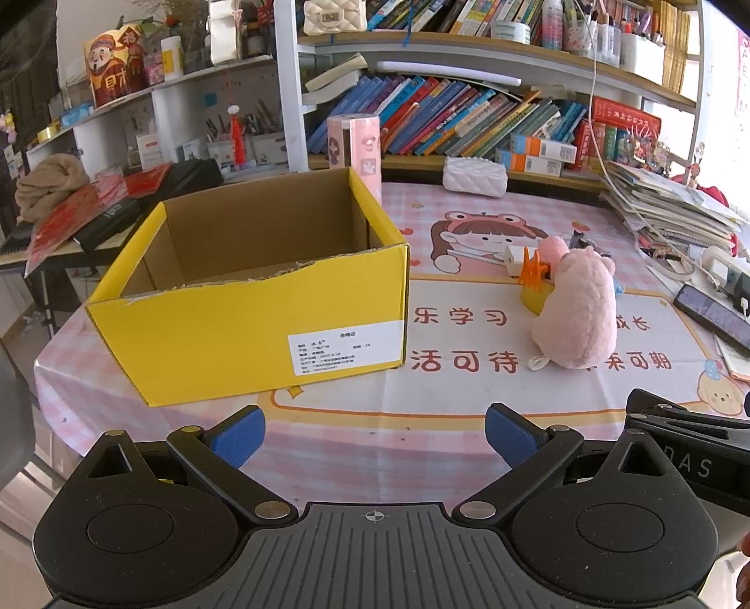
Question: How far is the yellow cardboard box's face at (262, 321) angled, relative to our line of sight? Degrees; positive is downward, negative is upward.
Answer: 39

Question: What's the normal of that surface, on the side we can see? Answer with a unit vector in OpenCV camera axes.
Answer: [0.22, 0.59, -0.77]

